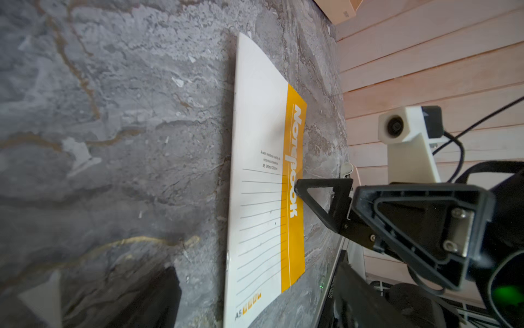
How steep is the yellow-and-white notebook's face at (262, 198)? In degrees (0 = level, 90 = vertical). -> 3 deg
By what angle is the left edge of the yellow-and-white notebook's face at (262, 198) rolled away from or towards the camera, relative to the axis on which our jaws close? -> 54 deg towards the camera
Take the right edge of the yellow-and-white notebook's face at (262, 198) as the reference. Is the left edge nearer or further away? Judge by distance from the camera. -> nearer
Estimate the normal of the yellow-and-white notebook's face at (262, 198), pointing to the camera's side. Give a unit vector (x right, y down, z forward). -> [0.83, -0.01, -0.56]
